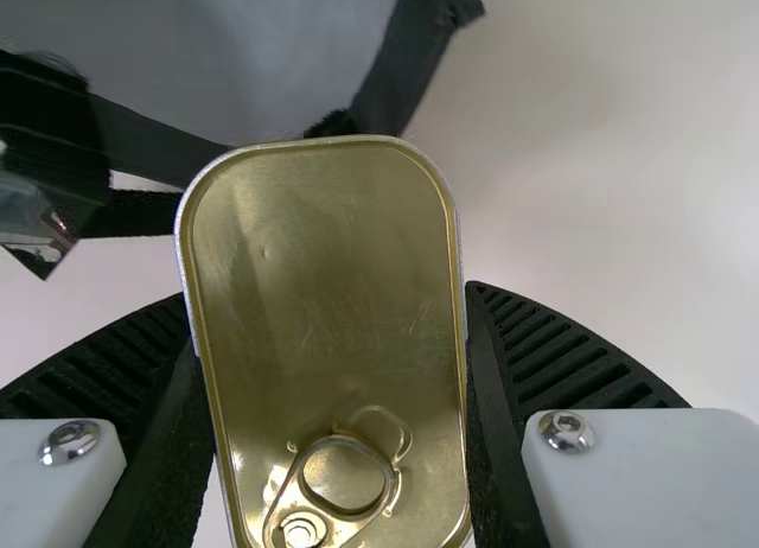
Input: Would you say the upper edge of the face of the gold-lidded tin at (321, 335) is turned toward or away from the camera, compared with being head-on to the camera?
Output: toward the camera
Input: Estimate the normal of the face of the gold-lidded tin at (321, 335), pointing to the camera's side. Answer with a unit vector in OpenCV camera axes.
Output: (0.09, 0.10, -0.99)
